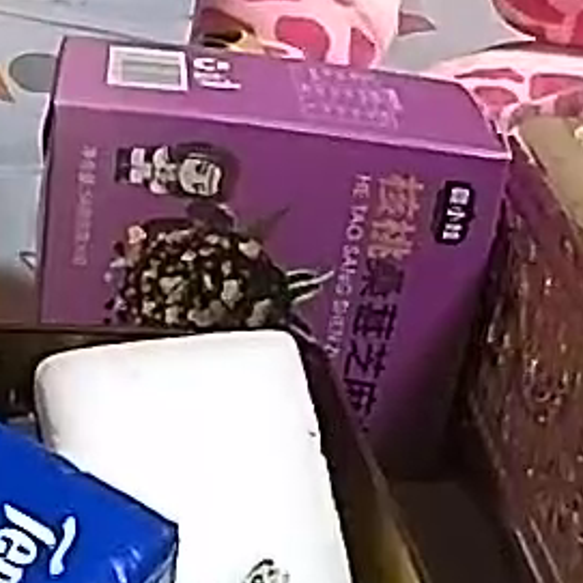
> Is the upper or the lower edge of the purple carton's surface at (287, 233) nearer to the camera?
upper
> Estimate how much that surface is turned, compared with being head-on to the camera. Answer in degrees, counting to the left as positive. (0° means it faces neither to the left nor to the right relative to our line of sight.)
-6
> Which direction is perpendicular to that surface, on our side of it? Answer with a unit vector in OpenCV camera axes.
(0.09, 0.44, -0.89)
